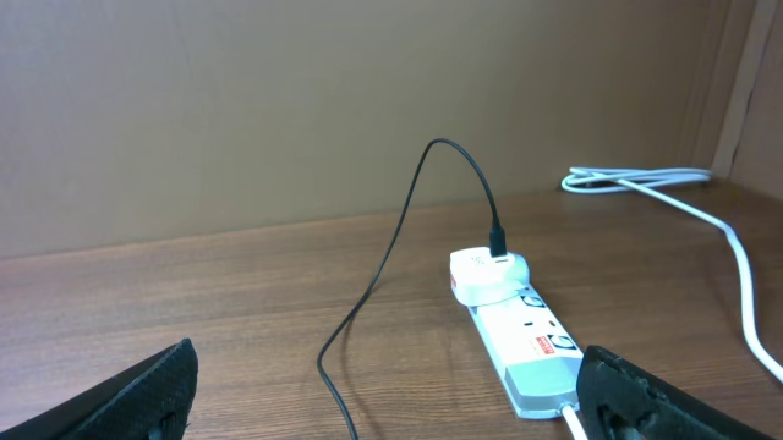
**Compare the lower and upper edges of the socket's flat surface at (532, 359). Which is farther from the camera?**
Upper.

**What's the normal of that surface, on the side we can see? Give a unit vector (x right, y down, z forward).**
(-0.10, -0.88, -0.46)

